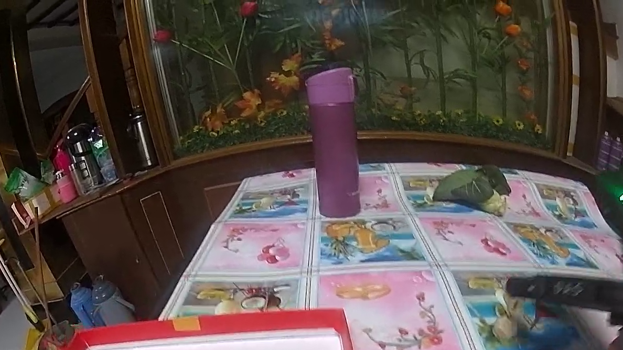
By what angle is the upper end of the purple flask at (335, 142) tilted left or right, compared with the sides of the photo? 4° left
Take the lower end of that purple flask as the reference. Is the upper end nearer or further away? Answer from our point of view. Nearer
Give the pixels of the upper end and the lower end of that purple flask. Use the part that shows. (328, 68) and (340, 217)
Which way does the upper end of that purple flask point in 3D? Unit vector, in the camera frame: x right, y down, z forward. [-0.10, -0.95, -0.29]
